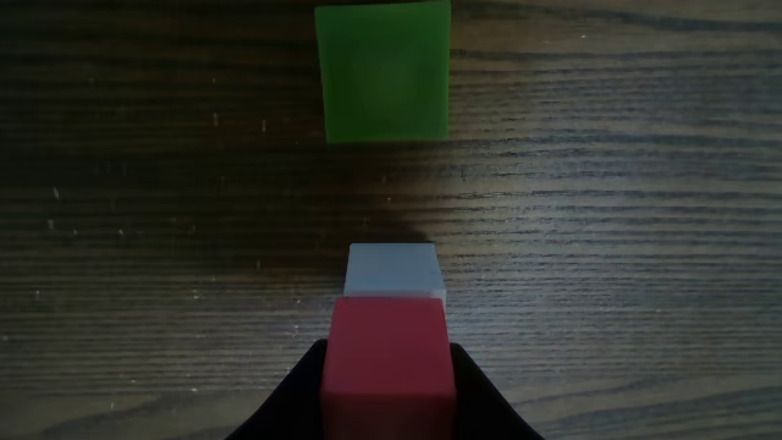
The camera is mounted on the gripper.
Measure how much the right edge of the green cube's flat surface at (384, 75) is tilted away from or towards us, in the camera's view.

0 deg

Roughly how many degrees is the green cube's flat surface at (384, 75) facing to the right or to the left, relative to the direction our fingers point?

4 deg right

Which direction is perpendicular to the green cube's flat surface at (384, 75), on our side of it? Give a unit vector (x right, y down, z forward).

[0.02, 0.37, -0.93]

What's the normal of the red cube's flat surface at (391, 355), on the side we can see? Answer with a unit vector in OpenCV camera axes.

[0.00, -0.84, -0.55]

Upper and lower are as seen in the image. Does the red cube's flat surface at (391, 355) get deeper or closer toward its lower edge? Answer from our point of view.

closer

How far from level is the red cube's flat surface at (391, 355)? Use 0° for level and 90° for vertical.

80 deg

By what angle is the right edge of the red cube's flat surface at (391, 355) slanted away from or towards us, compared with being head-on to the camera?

1 deg away

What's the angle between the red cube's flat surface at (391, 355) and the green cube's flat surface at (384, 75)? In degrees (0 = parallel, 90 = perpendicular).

79 deg

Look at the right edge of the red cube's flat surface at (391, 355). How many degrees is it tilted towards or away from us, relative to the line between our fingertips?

1 deg away

